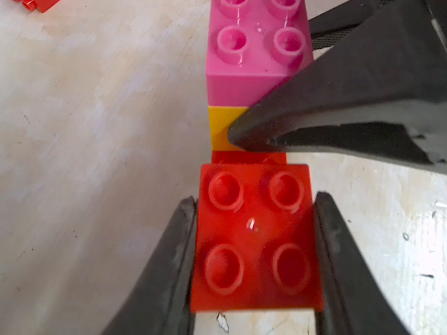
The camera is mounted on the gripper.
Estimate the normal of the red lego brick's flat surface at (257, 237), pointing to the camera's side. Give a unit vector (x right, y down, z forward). x=-0.03, y=-0.22, z=-0.98
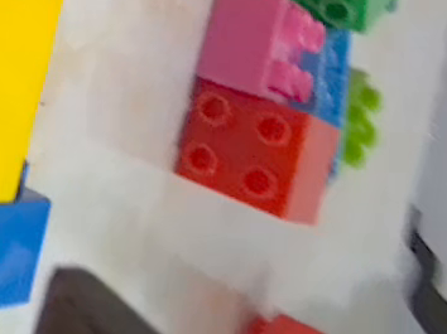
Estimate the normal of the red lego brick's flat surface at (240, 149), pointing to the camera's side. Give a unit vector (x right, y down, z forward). x=-0.30, y=0.01, z=-0.95
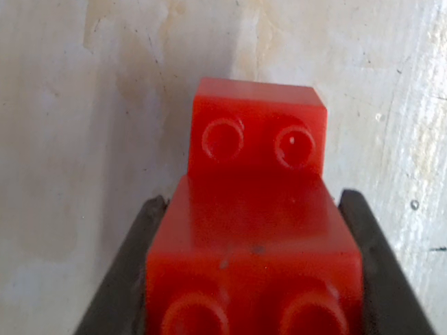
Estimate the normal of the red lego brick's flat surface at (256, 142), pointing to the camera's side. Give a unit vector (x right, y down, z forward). x=0.00, y=0.14, z=-0.99
